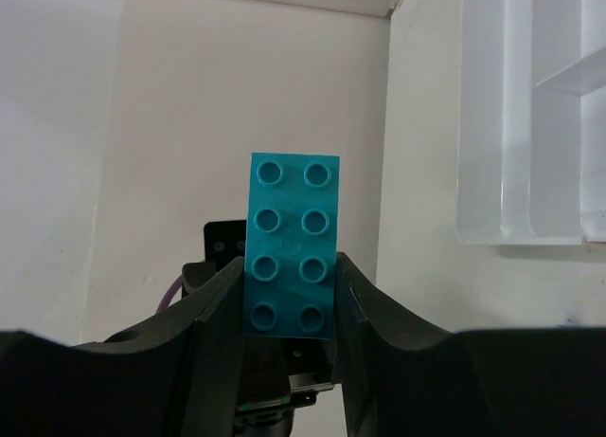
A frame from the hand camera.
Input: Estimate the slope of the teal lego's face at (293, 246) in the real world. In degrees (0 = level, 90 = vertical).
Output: 85 deg
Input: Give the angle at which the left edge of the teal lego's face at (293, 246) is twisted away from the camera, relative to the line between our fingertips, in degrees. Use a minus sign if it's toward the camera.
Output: 0
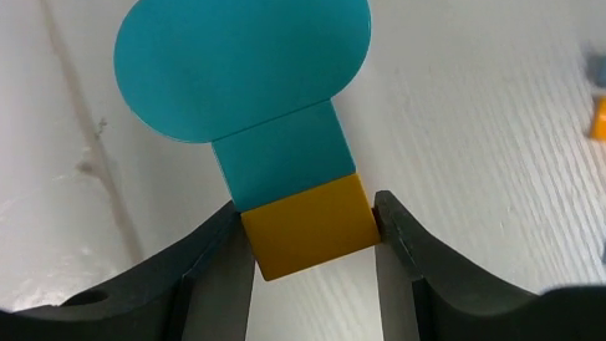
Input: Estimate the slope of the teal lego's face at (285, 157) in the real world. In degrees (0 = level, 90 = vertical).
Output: 15 deg
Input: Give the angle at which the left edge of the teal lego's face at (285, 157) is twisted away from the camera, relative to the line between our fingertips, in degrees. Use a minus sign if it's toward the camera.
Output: -2
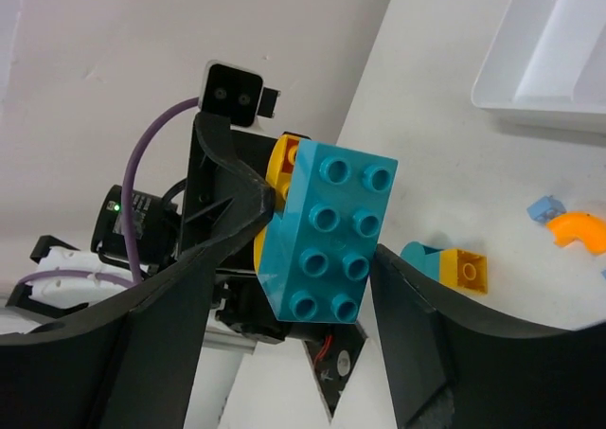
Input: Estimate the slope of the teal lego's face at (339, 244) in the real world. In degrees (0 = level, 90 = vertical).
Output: 86 deg
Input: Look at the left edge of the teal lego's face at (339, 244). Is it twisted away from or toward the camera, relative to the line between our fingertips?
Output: Toward
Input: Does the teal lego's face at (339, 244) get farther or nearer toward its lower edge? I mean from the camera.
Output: Farther
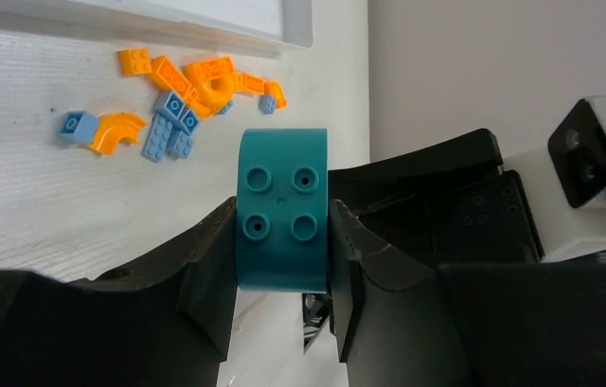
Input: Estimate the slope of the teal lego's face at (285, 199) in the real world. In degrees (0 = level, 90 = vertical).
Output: 65 deg
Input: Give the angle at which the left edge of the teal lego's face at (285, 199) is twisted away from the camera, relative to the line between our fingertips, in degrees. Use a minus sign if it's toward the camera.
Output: -1
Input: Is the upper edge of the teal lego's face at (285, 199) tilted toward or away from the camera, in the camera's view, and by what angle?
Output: 7 deg away
